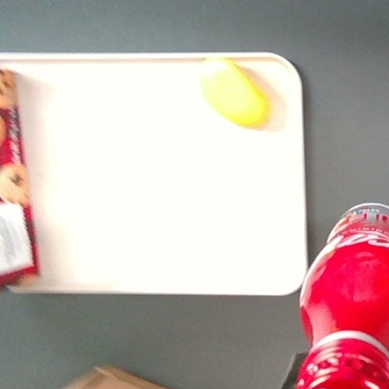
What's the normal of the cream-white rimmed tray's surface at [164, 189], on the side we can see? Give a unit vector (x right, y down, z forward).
(-0.39, 0.12, -0.91)
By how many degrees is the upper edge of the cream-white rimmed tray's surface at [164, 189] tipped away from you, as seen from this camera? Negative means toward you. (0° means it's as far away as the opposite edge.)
-7
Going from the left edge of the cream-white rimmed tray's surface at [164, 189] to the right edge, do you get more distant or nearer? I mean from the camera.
Nearer
